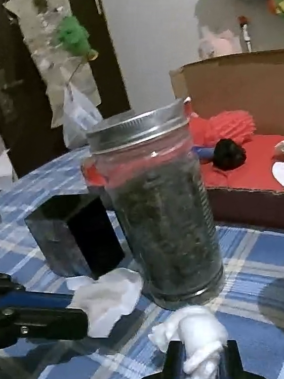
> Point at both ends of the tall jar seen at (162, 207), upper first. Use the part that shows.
(133, 109) and (193, 305)
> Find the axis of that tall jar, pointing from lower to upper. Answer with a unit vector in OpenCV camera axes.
(-0.30, -0.89, -0.35)
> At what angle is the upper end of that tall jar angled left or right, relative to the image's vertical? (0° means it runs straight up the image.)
17° left
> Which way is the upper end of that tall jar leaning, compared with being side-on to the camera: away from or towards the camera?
Towards the camera
